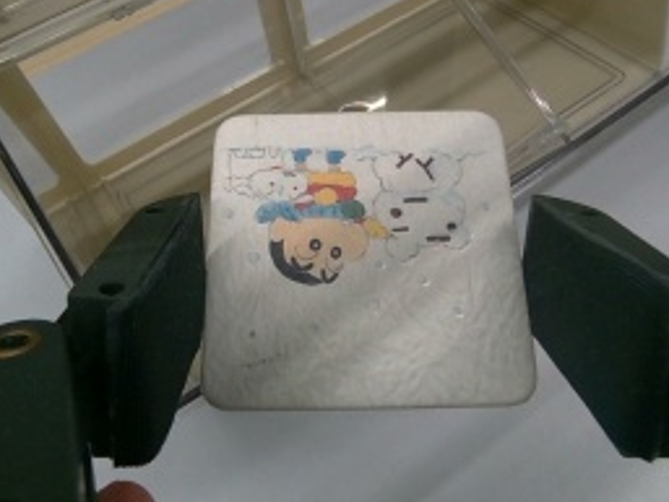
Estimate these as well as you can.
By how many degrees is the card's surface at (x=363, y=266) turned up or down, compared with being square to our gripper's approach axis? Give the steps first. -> Normal (right, down, forward): x=-0.01, y=-0.22, z=-0.97
Fingers: x=-0.01, y=-0.33, z=0.94
Result: 32 degrees up
